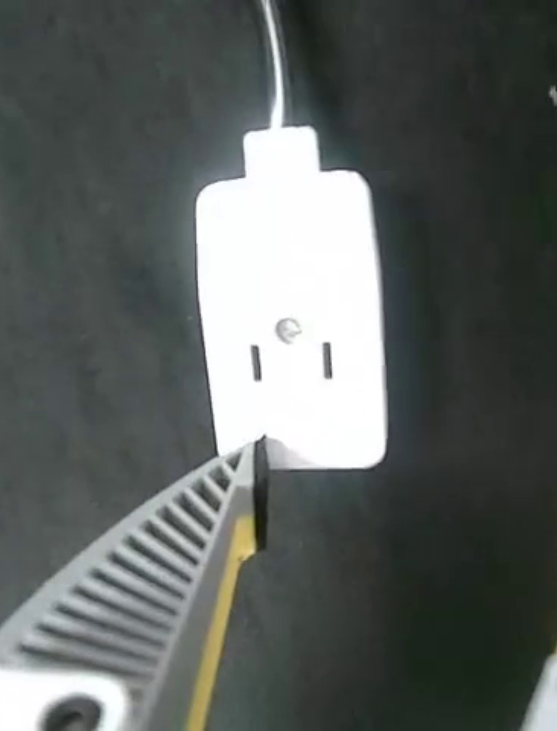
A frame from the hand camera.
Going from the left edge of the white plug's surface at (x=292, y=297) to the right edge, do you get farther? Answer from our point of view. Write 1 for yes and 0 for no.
0
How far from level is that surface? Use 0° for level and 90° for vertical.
12°
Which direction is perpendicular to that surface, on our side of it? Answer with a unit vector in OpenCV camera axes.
(-0.26, 0.16, -0.95)
